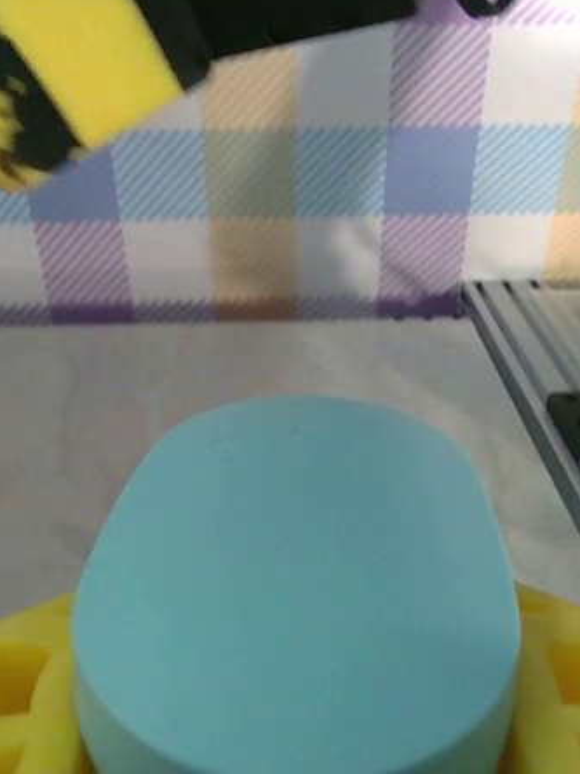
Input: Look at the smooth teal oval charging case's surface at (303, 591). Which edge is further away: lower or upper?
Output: The upper edge.
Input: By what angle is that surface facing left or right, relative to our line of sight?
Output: Right by 4 degrees.
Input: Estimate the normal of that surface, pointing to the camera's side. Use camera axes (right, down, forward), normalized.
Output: (0.03, -0.85, -0.53)
